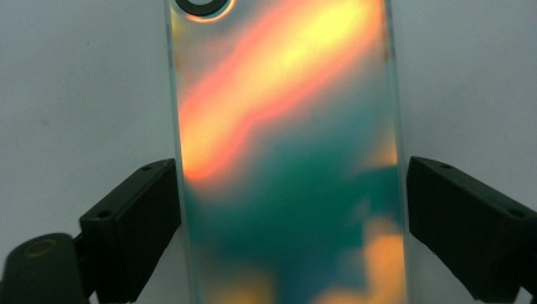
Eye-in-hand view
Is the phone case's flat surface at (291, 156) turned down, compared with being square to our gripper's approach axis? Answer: no
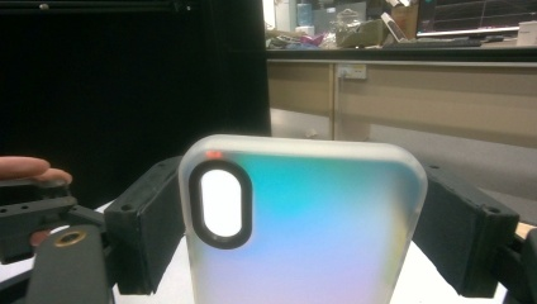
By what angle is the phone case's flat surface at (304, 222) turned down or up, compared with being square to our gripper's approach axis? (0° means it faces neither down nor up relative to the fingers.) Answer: 2° down
